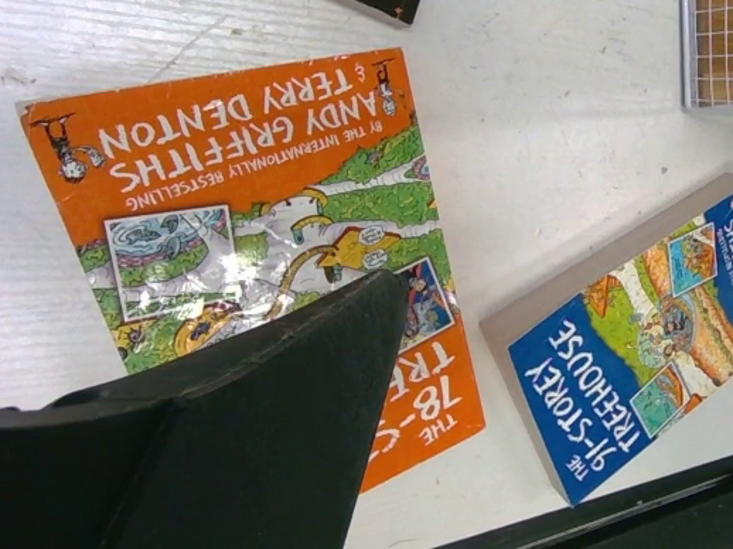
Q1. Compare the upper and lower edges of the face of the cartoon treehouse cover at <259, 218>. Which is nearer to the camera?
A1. The upper edge

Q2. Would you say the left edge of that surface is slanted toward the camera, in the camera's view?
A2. Yes

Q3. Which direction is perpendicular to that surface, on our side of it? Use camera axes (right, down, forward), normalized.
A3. x=0.29, y=0.26, z=-0.92

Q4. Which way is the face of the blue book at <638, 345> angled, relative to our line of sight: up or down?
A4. Down

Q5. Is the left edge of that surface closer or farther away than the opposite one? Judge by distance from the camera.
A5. Closer

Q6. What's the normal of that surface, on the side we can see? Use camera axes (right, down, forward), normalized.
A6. x=0.26, y=0.28, z=-0.92

